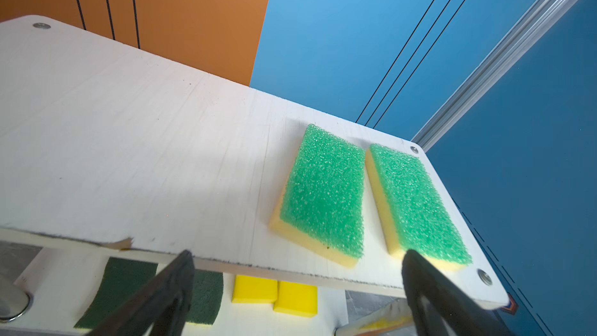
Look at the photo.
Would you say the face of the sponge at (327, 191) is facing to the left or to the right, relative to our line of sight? to the right
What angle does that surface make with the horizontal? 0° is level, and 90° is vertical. 1 deg
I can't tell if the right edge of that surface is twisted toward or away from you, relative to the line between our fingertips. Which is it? away from me
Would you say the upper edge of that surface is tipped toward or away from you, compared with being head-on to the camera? away from me
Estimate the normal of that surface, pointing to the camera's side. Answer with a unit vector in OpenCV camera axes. [0.34, -0.61, -0.72]
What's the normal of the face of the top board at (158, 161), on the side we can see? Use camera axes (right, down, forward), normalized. [0.34, -0.63, -0.70]
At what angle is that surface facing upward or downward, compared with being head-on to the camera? upward by 41 deg
